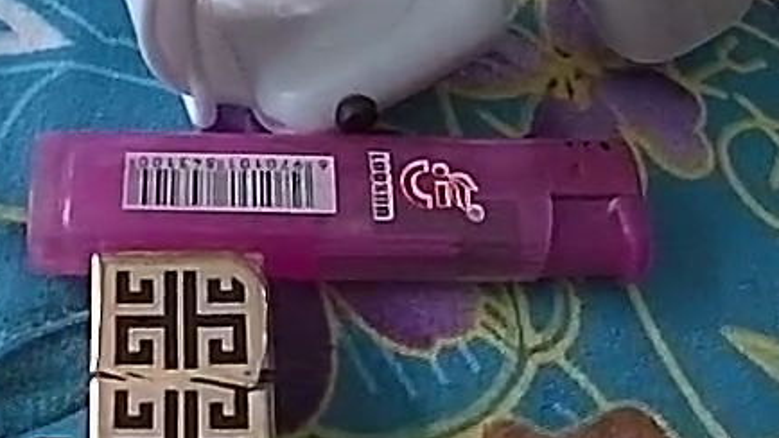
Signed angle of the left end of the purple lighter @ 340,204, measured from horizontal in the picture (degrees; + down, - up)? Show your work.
Ends: left 28,189; right 651,219
Result: -3
